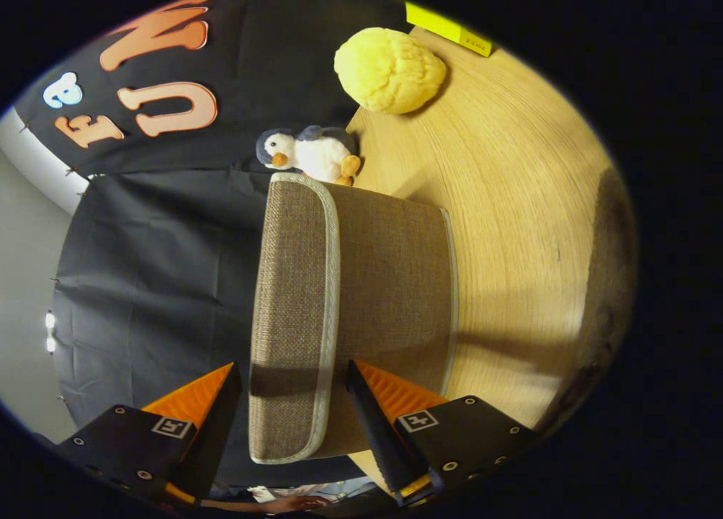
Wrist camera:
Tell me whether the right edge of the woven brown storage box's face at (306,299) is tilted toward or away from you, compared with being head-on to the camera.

Away from me

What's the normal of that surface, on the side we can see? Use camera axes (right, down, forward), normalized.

x=0.54, y=-0.26, z=-0.80

